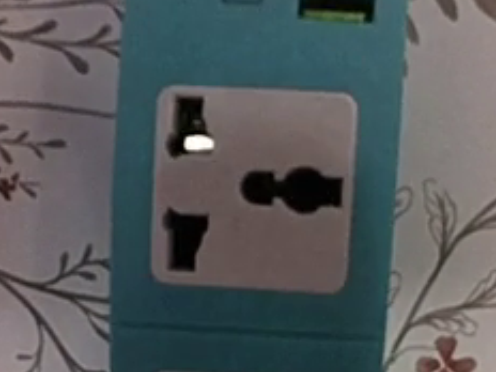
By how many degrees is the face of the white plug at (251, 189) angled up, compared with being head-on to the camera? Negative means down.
-2

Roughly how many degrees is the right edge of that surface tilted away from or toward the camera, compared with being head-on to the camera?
Toward the camera by 5°

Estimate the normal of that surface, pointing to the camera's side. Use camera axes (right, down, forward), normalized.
(-0.09, 0.04, -0.99)

